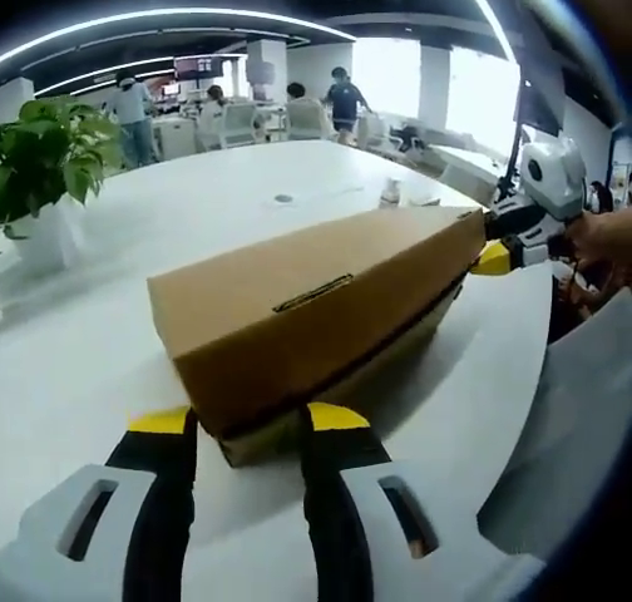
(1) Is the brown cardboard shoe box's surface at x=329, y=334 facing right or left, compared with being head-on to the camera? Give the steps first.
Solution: Normal (right, down, forward): [0.63, 0.22, -0.74]
Result: Right.
